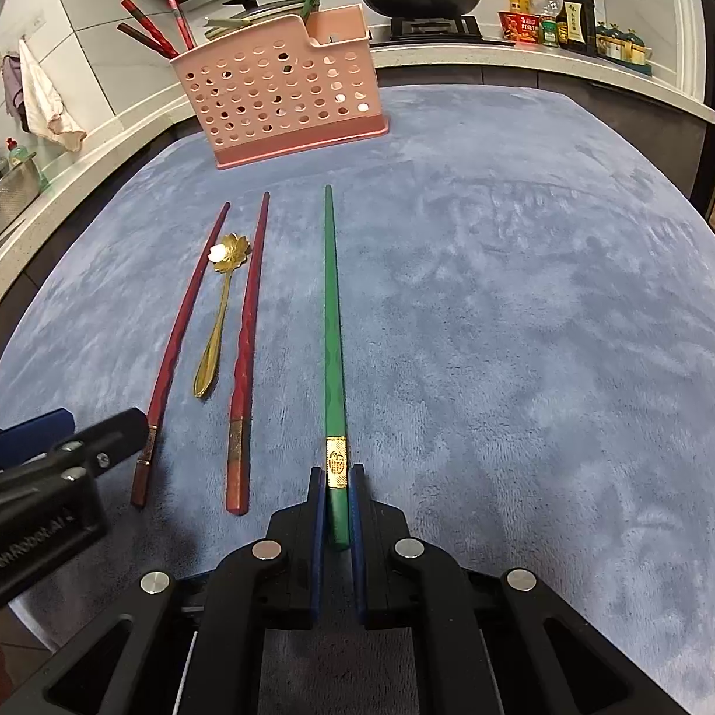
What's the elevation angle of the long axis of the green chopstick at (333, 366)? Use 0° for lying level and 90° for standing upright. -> 1 degree
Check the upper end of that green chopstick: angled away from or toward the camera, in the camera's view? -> away from the camera
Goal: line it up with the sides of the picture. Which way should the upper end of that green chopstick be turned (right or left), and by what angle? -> turn it right by 2 degrees
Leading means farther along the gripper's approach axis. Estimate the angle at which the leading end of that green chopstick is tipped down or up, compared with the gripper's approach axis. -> up by 43 degrees
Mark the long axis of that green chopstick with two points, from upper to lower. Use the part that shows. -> (328, 185) and (339, 548)
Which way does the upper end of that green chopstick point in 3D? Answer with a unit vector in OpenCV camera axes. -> x=-0.06, y=-0.79, z=0.61
